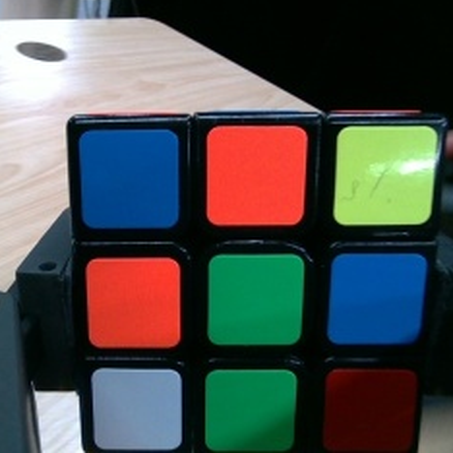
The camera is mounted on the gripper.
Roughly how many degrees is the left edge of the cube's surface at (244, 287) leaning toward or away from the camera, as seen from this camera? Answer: 3 deg toward the camera
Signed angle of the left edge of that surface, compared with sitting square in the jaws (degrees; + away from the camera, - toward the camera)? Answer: 5
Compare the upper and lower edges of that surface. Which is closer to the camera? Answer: The upper edge
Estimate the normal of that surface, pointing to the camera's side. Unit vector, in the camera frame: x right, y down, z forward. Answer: (0.01, 0.14, -0.99)
